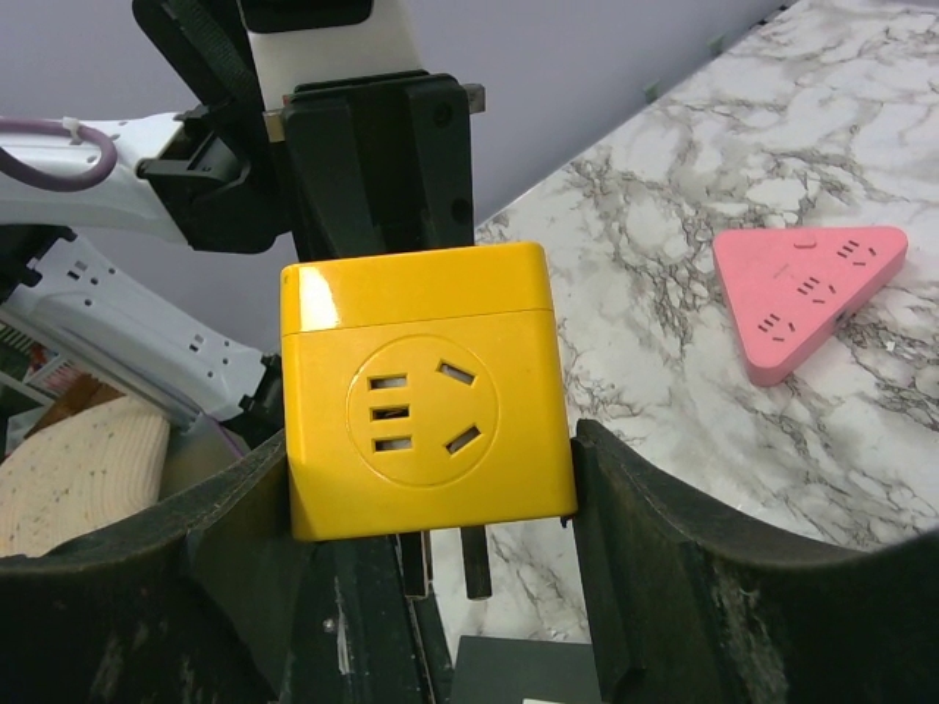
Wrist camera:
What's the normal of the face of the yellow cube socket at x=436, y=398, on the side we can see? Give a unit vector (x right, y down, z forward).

(0.00, -0.26, -0.96)

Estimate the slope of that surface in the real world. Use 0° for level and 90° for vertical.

39 deg

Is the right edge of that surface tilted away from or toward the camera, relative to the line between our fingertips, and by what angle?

away by 1 deg

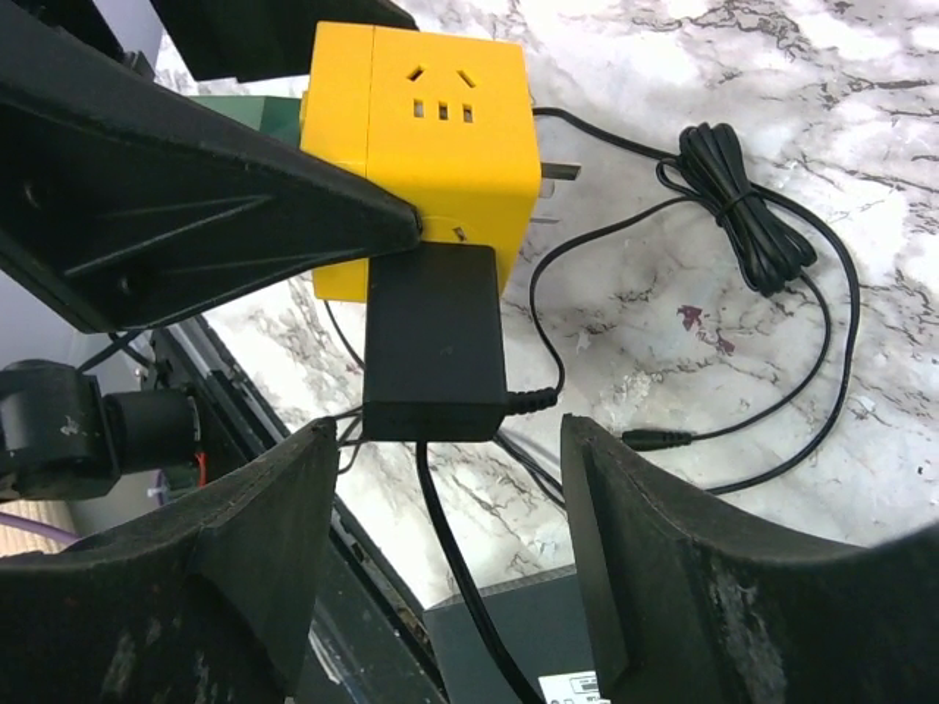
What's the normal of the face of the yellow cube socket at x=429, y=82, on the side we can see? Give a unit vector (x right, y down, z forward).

(0.14, -0.49, -0.86)

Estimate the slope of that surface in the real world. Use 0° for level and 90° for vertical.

56 deg

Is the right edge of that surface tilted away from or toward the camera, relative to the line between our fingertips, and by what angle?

away by 9 deg

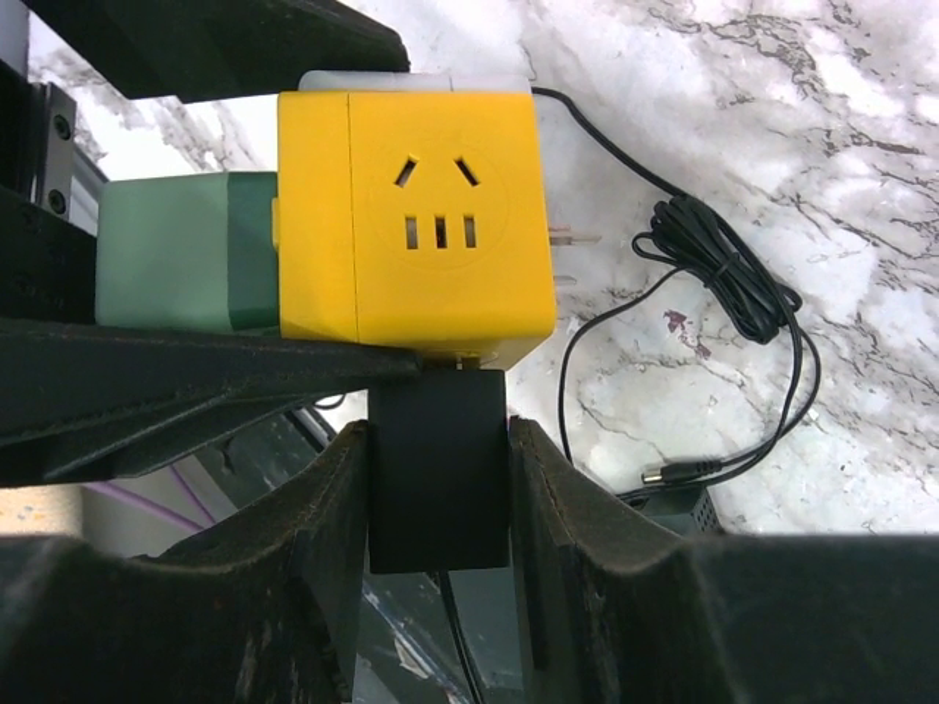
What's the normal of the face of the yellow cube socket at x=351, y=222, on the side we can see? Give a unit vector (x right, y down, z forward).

(0.11, -0.19, -0.98)

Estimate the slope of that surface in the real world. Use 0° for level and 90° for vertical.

48 deg

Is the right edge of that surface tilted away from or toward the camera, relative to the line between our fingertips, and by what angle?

away by 8 deg

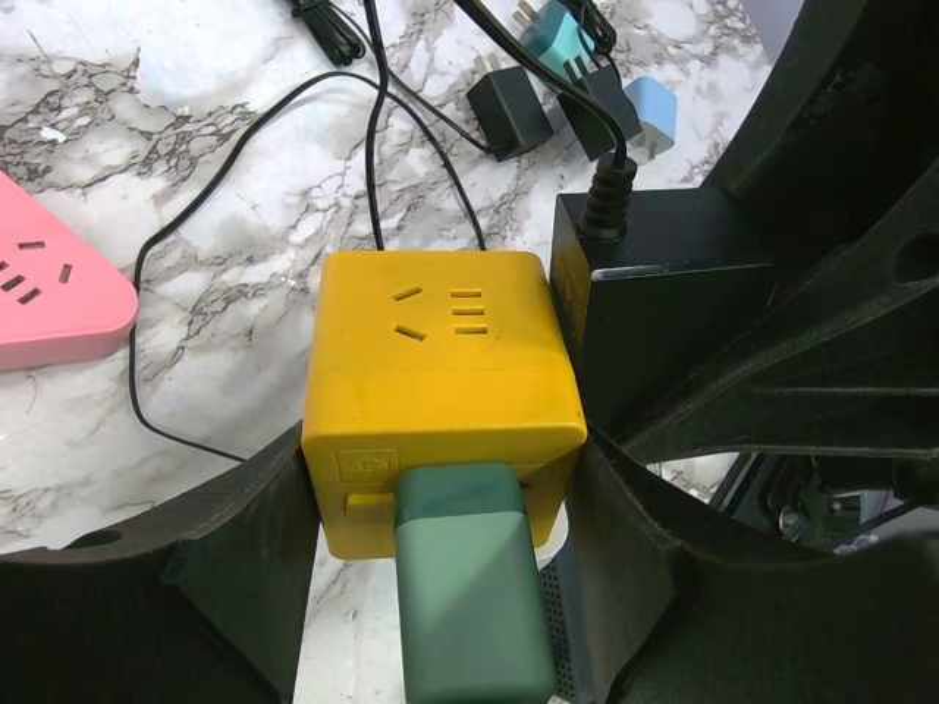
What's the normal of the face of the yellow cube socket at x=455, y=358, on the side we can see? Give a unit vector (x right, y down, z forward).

(0.07, -0.67, -0.74)

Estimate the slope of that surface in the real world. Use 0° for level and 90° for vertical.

41 deg

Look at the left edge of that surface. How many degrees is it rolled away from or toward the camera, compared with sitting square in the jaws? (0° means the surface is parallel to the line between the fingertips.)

toward by 4 deg

